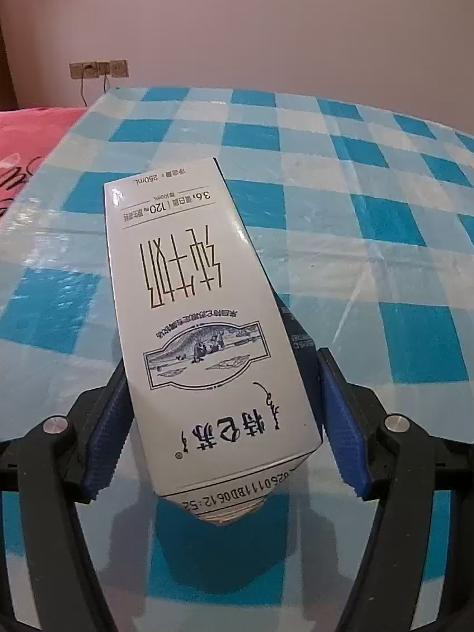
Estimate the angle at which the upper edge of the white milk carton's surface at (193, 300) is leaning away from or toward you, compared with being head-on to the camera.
away by 26 degrees
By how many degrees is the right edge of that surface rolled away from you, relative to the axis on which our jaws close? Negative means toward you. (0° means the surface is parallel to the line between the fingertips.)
-2
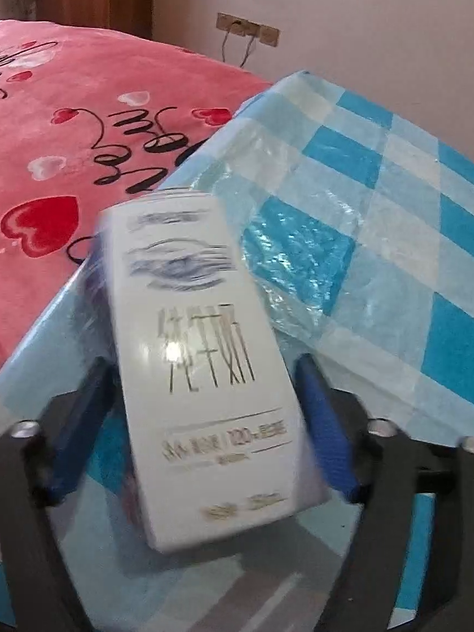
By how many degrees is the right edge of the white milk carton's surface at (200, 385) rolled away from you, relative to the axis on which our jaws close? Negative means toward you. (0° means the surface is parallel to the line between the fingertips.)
6
